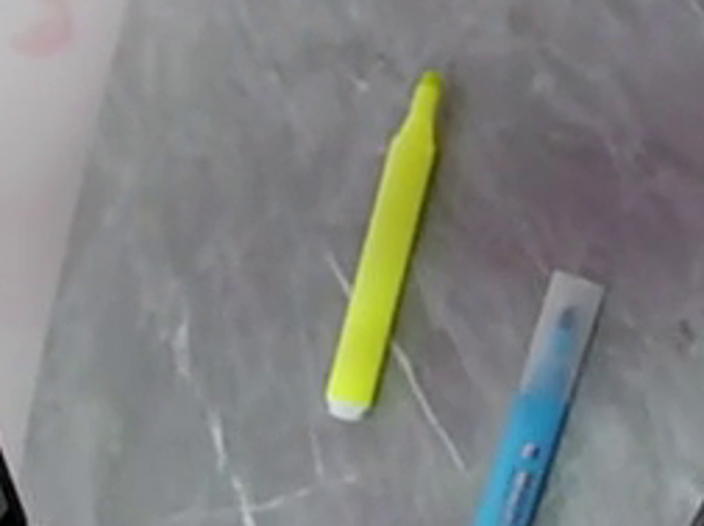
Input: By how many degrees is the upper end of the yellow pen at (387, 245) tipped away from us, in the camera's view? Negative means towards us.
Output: 2
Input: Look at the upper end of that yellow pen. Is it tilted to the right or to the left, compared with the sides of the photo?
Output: right
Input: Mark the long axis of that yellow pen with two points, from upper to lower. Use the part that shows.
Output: (433, 72) and (342, 420)
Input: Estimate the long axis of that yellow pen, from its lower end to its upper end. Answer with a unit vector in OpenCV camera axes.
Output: (0.25, -0.97, 0.01)
